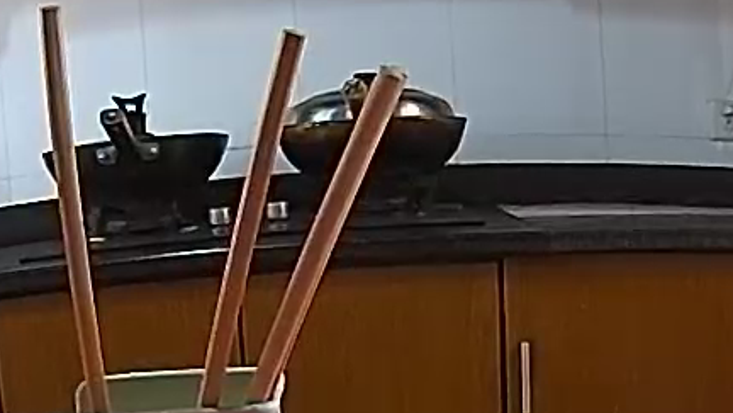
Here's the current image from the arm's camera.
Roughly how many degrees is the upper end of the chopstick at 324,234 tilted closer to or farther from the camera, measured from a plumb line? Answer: Closer by 16 degrees
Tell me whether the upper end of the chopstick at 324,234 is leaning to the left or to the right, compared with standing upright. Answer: Right
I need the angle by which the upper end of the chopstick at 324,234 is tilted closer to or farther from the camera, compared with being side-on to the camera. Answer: Closer by 17 degrees
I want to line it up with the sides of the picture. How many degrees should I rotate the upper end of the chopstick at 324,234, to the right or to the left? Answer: Turn it left by 23 degrees
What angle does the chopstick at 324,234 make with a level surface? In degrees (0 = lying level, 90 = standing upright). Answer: 62 degrees
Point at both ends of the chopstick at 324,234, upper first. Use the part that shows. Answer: 396,68 and 255,402
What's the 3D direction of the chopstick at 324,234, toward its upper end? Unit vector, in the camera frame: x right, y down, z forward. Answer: (0.38, -0.89, -0.25)
